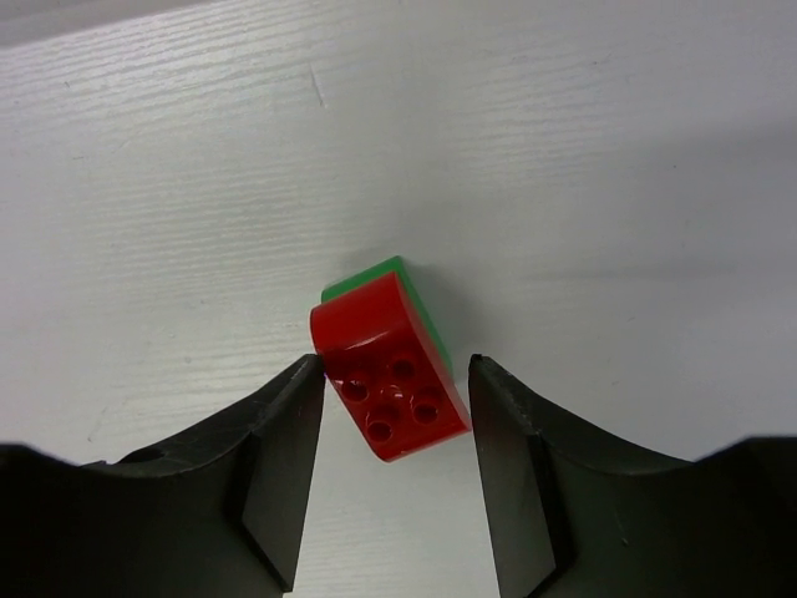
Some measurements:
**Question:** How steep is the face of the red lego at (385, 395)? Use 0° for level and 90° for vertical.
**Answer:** 2 deg

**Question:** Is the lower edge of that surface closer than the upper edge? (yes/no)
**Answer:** no

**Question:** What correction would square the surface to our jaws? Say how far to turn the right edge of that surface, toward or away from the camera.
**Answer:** turn it away from the camera by 1 deg

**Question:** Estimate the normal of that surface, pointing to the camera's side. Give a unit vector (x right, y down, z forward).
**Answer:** (-0.02, 0.36, -0.93)

